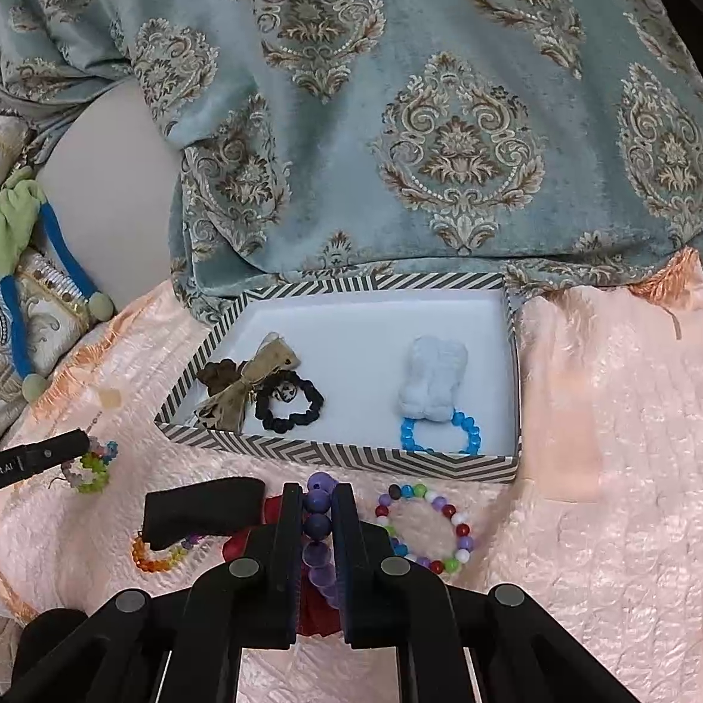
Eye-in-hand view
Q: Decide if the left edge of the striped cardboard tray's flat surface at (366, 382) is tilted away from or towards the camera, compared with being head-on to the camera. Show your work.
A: Normal (right, down, forward): (-0.24, -0.74, -0.63)
Result: Away.
